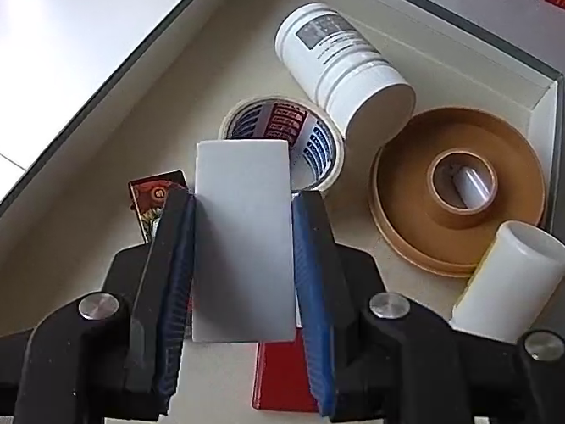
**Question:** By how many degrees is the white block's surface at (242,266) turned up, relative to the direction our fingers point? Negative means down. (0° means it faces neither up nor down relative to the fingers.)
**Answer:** 37

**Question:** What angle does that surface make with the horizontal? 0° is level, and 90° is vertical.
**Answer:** 19°

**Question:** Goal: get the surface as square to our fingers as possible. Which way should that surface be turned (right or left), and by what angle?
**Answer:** Turn it left by 1°

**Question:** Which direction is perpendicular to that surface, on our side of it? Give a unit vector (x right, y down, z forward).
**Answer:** (0.11, -0.13, -0.99)

